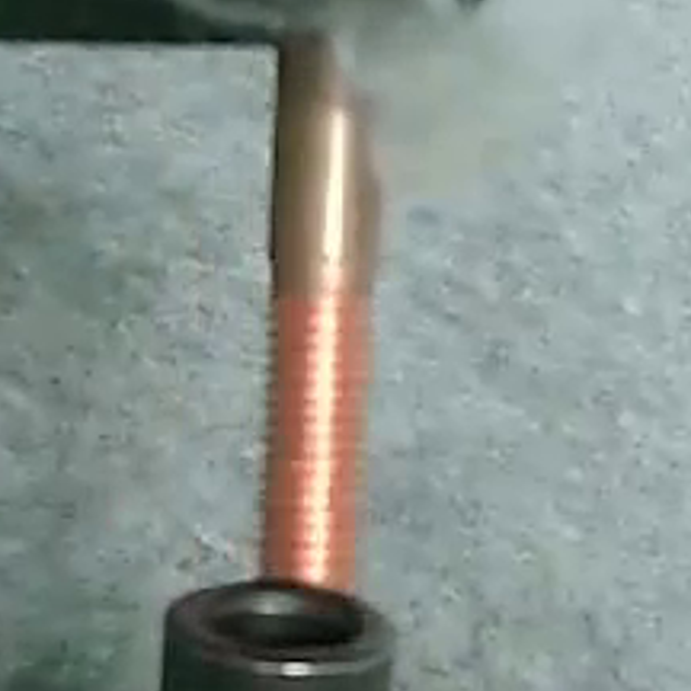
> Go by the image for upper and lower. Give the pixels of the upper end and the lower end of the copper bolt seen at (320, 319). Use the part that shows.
(331, 40) and (309, 586)
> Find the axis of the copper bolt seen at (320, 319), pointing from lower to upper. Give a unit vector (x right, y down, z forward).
[0.05, -0.95, -0.31]
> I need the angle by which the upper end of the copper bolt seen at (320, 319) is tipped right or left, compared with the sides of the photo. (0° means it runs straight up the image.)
2° right
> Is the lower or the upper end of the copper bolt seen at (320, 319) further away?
the lower end
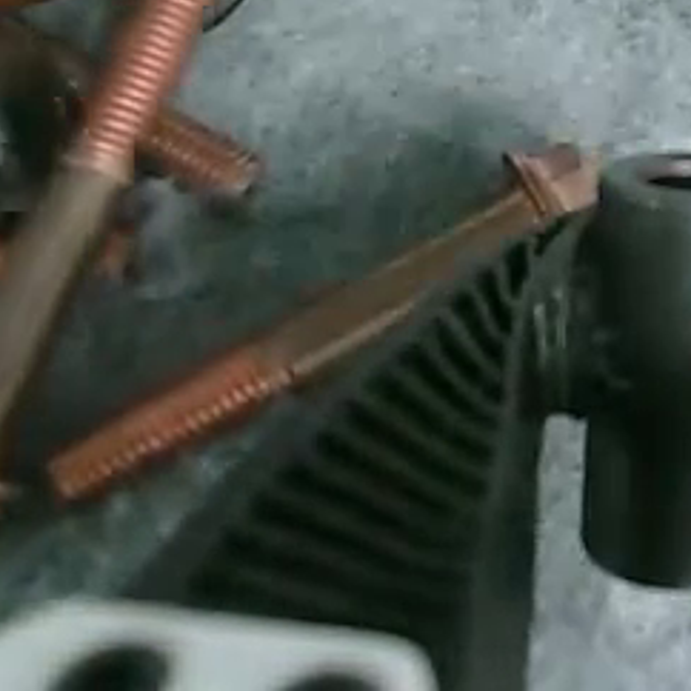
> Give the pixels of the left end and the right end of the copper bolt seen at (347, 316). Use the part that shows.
(57, 496) and (593, 163)
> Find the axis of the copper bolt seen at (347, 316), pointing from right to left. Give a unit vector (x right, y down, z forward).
[-0.85, 0.52, 0.02]
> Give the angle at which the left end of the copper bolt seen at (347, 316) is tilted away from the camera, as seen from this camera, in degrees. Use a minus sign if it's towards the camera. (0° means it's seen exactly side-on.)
1
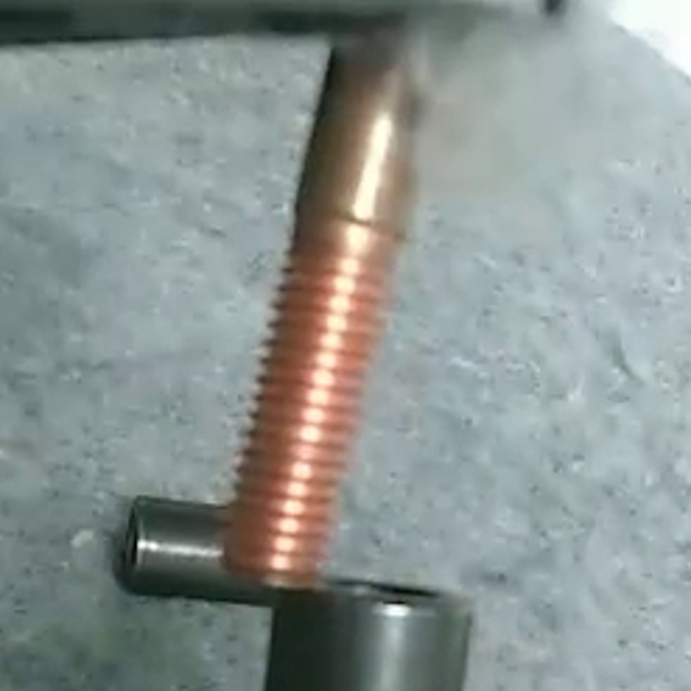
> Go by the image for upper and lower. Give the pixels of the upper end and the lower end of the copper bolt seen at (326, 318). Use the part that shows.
(387, 35) and (268, 582)
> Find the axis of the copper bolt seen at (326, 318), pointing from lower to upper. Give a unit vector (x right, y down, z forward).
[0.22, -0.98, 0.01]
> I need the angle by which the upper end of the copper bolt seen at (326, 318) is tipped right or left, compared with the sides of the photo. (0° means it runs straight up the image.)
12° right
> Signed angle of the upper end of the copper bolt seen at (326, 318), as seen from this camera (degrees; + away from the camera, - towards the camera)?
2
